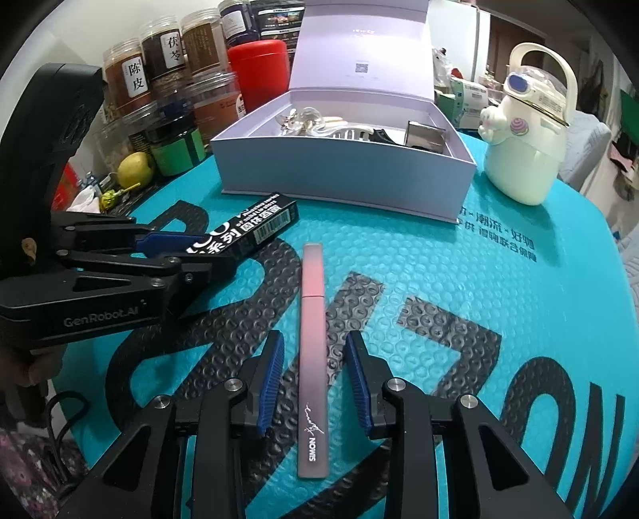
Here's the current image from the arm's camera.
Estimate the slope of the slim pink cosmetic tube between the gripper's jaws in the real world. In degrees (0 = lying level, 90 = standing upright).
2°
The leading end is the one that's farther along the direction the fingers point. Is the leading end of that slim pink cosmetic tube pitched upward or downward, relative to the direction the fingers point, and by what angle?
39° up
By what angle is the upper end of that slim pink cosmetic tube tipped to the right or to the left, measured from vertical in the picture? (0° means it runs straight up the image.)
0°
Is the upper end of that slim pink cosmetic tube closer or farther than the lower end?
farther
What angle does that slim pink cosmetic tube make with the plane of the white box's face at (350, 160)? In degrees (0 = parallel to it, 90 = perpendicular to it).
75°
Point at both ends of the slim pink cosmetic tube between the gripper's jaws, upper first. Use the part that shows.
(313, 242) and (312, 479)
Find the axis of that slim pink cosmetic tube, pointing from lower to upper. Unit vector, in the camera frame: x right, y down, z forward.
x=-0.01, y=-0.78, z=0.63
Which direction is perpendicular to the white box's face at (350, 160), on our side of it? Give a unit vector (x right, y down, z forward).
x=-0.24, y=0.72, z=-0.65
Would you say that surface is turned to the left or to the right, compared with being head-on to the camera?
left
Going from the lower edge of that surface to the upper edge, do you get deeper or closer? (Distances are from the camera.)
closer
